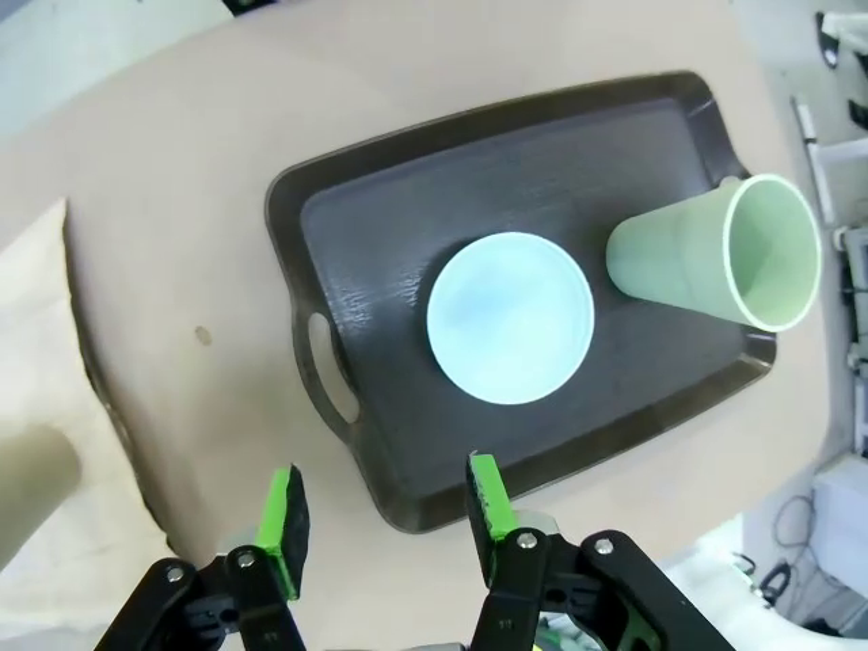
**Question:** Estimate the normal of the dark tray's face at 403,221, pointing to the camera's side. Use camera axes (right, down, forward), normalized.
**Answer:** [0.13, 0.10, -0.99]

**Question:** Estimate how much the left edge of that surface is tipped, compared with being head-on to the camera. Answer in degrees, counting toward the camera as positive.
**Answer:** 4

